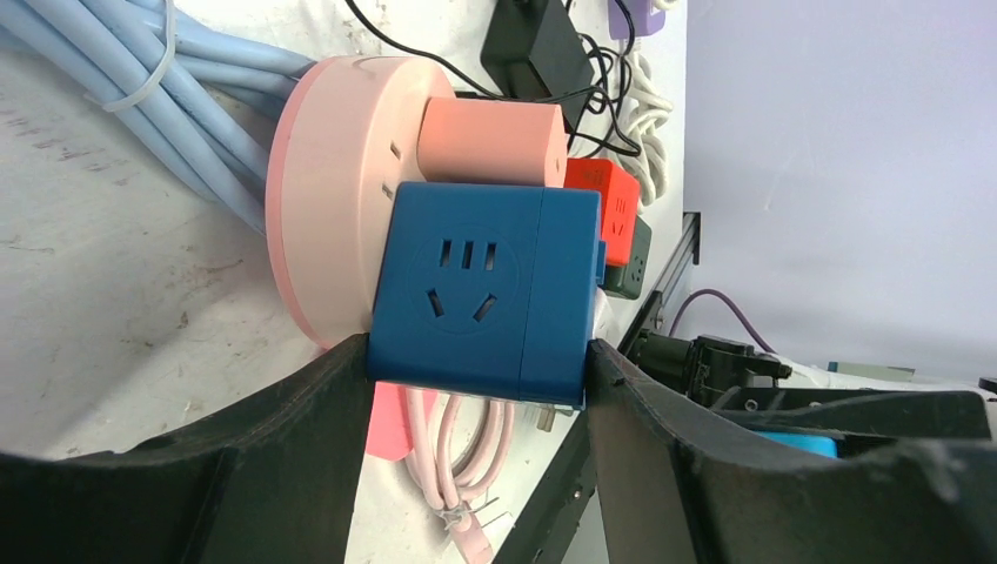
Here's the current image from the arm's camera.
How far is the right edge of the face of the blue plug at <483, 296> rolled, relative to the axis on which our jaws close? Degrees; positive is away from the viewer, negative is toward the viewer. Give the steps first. Normal (right, down, forward): (-0.12, -0.18, -0.98)
Line between the fingertips: (1.00, 0.01, -0.01)
Result: -7
